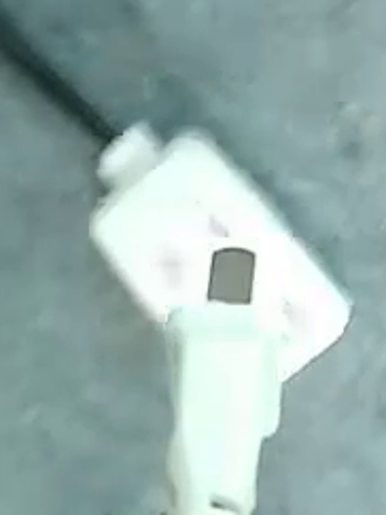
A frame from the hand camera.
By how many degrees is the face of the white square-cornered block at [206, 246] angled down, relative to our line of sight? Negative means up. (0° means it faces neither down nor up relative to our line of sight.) 4
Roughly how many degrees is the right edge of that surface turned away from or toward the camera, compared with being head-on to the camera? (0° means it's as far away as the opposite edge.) 7° toward the camera
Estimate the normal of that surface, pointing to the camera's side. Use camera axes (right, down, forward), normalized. [-0.13, 0.07, -0.99]
